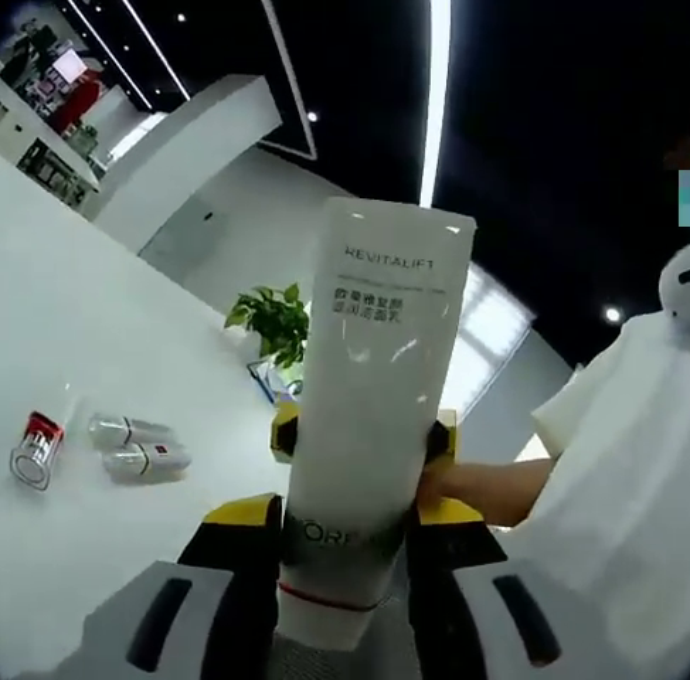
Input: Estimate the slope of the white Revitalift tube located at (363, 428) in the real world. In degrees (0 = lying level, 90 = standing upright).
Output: 56°
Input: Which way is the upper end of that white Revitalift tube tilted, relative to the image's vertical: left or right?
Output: right
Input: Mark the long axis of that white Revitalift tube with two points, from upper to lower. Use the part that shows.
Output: (401, 203) and (311, 646)
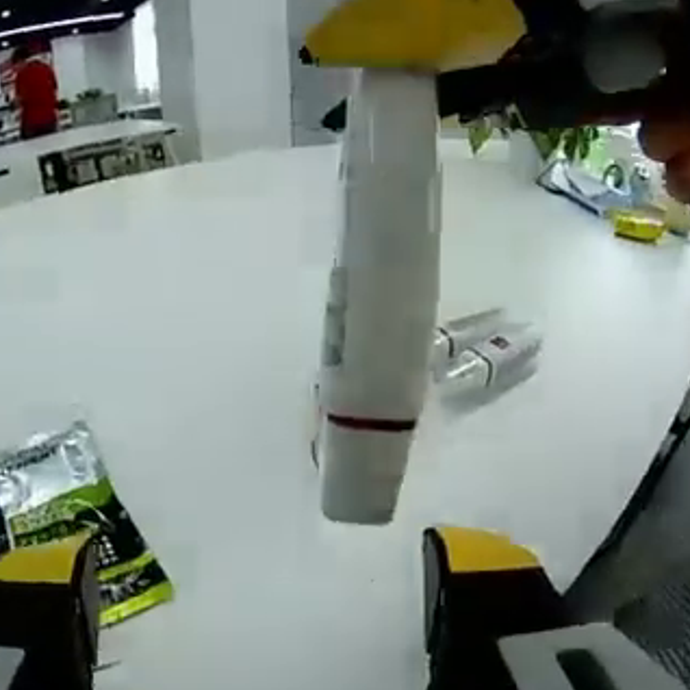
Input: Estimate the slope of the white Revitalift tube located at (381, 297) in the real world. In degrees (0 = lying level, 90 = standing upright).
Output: 68°
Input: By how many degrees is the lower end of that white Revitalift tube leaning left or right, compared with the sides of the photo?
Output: 5° left
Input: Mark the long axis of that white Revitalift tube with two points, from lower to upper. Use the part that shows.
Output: (352, 523) and (389, 71)
